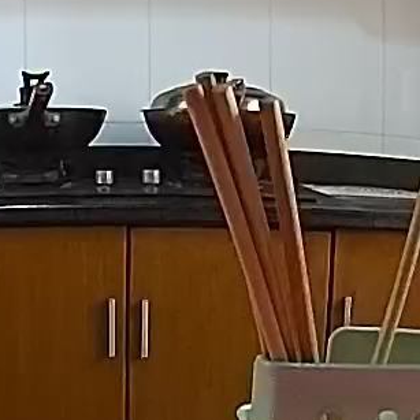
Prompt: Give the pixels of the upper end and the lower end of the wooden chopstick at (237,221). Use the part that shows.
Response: (192,84) and (278,360)

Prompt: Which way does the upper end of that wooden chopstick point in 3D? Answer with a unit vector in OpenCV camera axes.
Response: [-0.28, -0.86, -0.42]

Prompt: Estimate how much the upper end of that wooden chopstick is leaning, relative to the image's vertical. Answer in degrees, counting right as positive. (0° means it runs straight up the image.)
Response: -17

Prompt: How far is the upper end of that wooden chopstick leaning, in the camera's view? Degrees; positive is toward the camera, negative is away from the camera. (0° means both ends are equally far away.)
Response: 27

